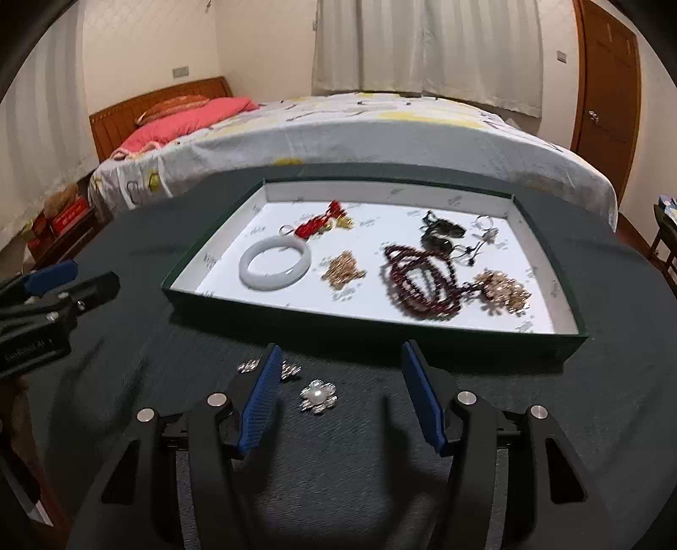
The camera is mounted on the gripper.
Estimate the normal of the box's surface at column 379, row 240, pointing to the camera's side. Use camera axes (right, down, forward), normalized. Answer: [-0.08, -0.73, -0.67]
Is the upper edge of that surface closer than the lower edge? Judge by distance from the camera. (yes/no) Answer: no
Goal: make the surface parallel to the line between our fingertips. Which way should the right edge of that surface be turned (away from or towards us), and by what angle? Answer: turn it 4 deg away from us
